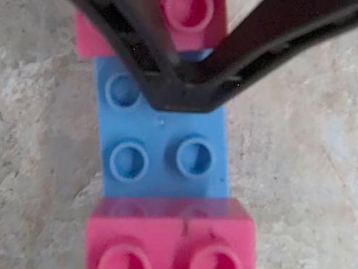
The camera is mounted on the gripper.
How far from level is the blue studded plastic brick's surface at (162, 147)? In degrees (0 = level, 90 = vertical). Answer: 3 degrees.
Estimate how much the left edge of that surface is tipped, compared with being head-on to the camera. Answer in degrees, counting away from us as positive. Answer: 3
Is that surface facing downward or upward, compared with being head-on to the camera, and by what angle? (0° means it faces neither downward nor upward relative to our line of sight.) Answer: 3 degrees downward.
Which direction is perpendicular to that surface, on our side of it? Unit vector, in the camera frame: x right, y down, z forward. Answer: x=-0.02, y=0.02, z=-1.00
